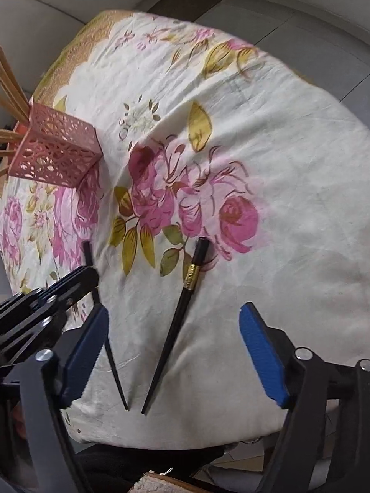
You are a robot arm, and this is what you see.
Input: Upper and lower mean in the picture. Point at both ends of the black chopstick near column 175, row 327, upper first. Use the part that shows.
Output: column 205, row 237 and column 142, row 413
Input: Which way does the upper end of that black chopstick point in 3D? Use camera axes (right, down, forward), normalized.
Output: [0.29, -0.94, -0.17]
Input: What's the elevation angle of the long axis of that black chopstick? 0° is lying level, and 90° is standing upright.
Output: 1 deg.
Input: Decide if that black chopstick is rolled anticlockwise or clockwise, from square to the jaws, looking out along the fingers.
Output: Clockwise.
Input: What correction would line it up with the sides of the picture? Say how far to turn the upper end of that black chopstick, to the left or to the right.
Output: Turn it to the left by 19 deg.
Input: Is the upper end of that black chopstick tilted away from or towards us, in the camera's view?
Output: Towards us.
